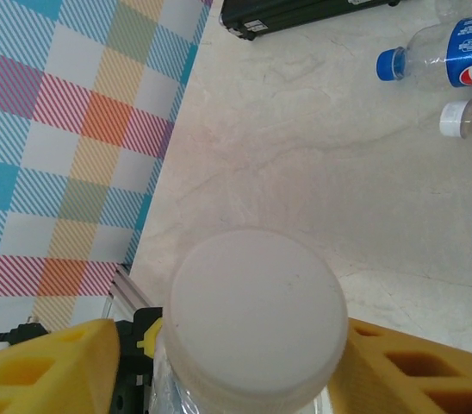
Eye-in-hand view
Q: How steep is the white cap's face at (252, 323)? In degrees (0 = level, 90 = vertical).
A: 53 degrees
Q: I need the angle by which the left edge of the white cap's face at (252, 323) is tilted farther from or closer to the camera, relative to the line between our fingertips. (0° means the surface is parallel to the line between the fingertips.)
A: 1 degree closer to the camera
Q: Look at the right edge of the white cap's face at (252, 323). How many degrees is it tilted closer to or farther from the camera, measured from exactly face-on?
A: 6 degrees farther from the camera
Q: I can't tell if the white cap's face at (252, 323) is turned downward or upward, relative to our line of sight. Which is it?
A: Upward
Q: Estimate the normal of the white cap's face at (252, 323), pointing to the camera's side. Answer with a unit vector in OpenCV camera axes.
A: [0.06, -0.62, -0.78]
